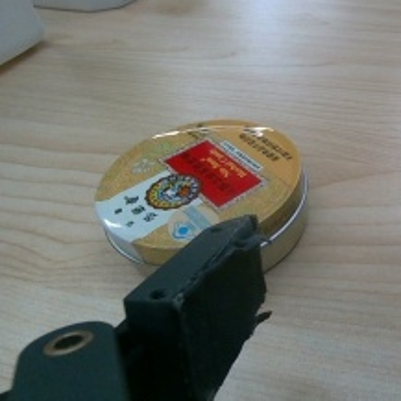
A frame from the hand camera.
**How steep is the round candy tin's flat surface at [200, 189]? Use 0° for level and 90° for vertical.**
0 deg

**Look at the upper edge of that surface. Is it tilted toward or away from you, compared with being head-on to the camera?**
away

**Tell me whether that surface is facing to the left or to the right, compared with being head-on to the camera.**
left

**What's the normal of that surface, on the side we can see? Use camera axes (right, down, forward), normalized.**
[-0.28, -0.72, -0.64]

